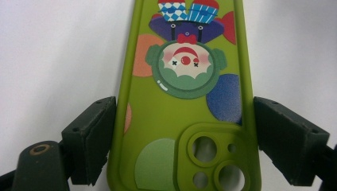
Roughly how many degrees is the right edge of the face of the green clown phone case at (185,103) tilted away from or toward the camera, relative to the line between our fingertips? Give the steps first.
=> Normal (right, down, forward): (0.01, -0.33, -0.94)
Line between the fingertips: (1.00, 0.00, 0.00)
Result: 1 degree away
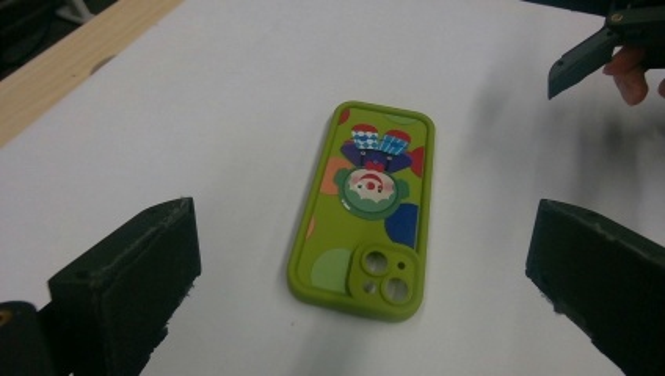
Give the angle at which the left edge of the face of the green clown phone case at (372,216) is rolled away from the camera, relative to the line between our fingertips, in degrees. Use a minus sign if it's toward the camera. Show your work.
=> Normal (right, down, forward): (0.04, -0.55, -0.83)
Line between the fingertips: (1.00, 0.00, 0.00)
Result: -2
